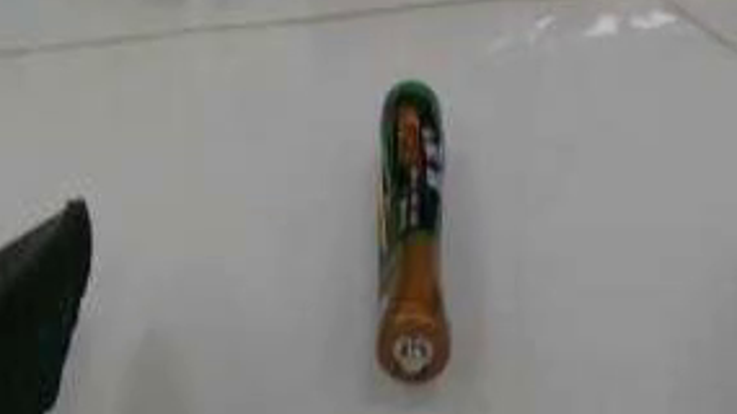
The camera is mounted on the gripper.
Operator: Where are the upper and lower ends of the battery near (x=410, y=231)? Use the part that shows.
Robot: (x=409, y=81) and (x=411, y=381)
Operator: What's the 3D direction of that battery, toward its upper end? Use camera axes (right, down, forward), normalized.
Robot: x=0.03, y=-0.70, z=0.71
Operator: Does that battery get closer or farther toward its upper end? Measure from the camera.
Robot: Farther
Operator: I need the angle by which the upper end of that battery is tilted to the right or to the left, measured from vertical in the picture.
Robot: 0 degrees
